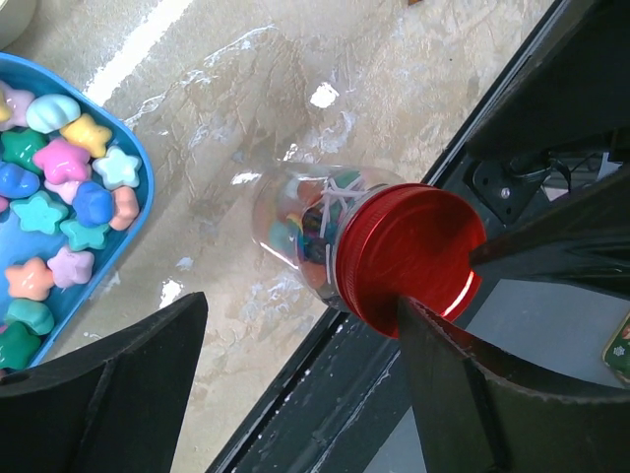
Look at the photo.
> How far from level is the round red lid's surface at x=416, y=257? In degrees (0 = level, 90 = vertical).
2 deg
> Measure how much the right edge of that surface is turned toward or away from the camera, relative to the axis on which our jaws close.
20 deg away from the camera
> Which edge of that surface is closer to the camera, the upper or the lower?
The upper edge
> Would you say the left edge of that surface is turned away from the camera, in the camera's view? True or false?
False
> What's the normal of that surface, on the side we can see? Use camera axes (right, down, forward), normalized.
x=0.35, y=0.17, z=-0.92
